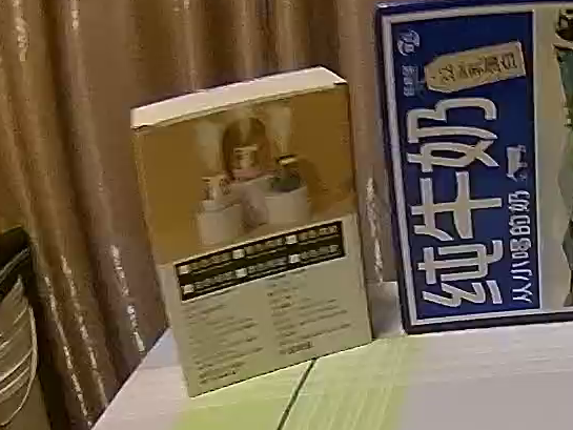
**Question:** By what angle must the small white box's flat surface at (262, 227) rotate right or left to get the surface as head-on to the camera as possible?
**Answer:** Turn it left by 8 deg

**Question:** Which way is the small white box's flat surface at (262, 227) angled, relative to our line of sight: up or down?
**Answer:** Down

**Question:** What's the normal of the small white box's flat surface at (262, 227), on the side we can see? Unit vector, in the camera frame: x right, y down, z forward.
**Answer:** (0.16, 0.19, -0.97)

